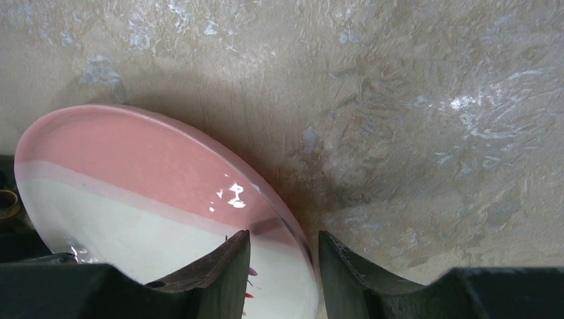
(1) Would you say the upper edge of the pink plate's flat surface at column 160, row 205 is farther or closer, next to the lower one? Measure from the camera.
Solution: closer
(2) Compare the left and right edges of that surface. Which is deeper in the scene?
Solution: left
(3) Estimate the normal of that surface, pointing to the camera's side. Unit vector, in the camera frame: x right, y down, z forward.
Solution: [-0.31, 0.47, -0.83]
